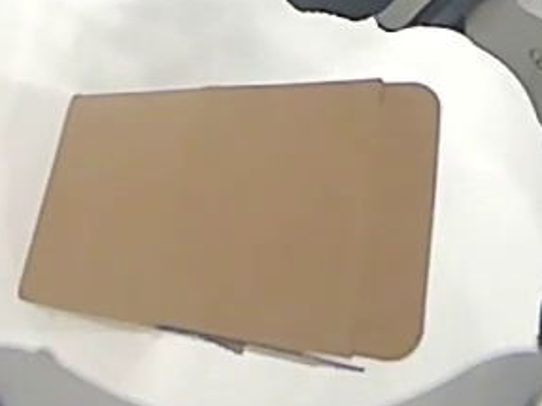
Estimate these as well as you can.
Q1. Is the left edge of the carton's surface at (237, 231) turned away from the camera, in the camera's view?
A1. Yes.

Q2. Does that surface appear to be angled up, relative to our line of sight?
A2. Yes.

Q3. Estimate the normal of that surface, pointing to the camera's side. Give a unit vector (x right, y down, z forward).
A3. (-0.68, -0.17, -0.71)

